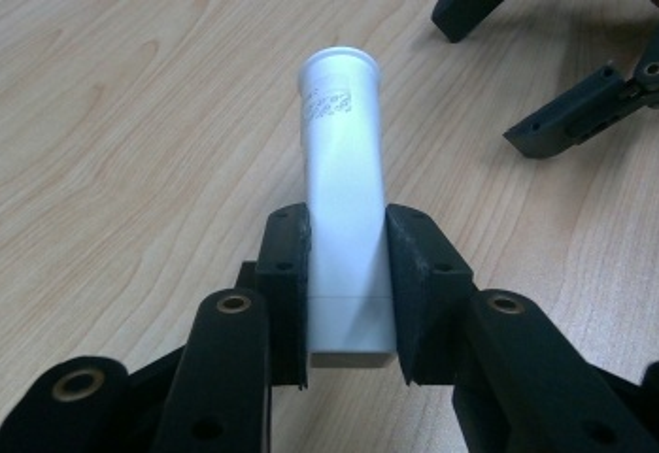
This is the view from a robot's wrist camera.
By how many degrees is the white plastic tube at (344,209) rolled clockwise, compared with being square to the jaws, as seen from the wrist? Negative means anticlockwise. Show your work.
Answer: Ends: upper (334,47); lower (353,367)
Axis, lower to upper (right, down, forward): x=-0.04, y=-0.93, z=0.36
Fingers: x=-0.05, y=-0.30, z=0.95
Result: -2
